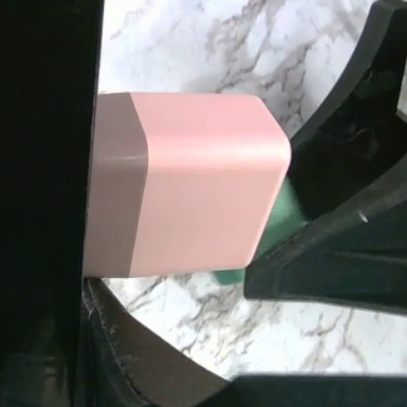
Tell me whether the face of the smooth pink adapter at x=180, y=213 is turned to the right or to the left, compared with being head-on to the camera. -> to the right
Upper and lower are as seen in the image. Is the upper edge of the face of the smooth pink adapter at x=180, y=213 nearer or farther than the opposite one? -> nearer
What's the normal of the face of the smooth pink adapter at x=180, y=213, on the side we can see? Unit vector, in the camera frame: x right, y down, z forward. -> x=0.30, y=0.66, z=-0.69
